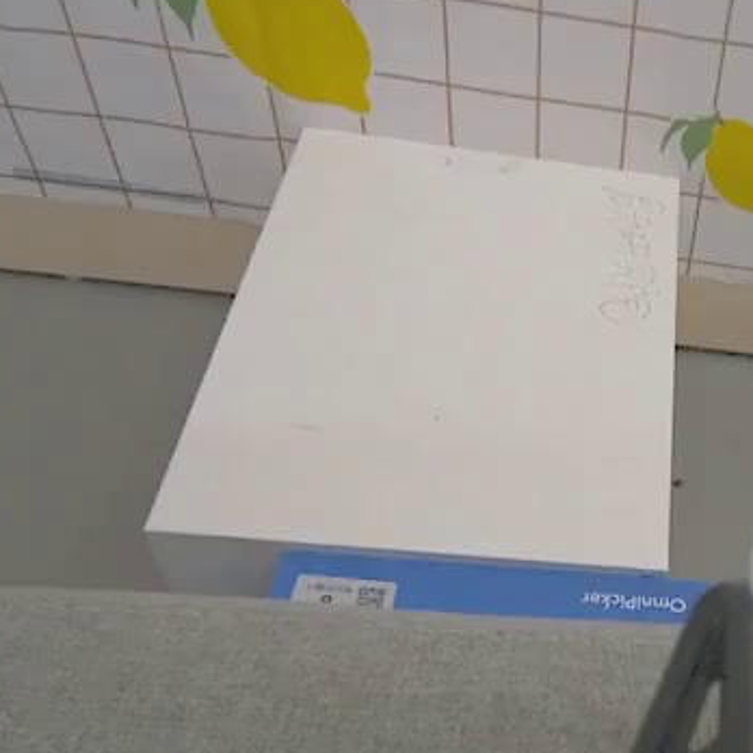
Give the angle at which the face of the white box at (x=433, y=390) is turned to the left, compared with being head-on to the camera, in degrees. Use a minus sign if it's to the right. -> 5
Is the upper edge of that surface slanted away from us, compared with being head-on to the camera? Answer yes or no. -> yes
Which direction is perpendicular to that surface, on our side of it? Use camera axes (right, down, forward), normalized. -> x=-0.10, y=-0.68, z=-0.72
